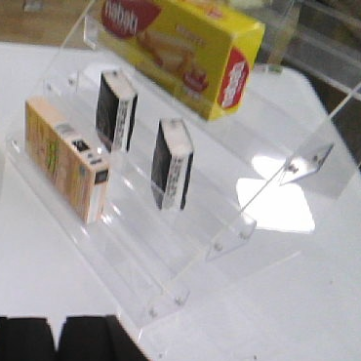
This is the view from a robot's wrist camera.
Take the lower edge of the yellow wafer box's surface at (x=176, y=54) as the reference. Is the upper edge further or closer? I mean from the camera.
closer
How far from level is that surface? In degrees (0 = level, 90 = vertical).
87°
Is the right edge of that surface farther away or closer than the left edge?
closer
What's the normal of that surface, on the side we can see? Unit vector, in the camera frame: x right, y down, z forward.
[-0.75, 0.32, -0.58]
